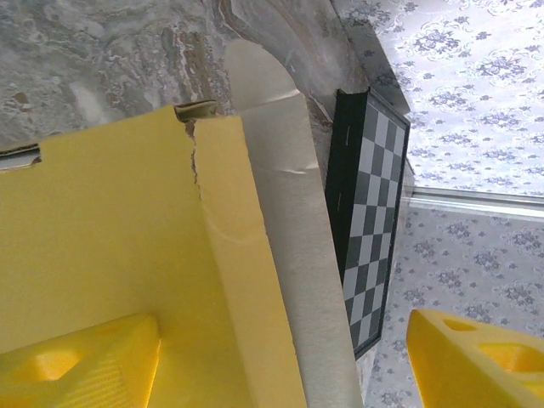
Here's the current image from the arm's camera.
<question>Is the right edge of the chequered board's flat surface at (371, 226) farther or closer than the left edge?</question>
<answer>farther</answer>
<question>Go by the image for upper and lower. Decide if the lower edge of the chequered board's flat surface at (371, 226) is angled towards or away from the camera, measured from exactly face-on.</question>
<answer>away from the camera</answer>
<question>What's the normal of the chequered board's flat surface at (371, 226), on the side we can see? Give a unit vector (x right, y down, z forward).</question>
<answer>(0.79, 0.12, -0.60)</answer>
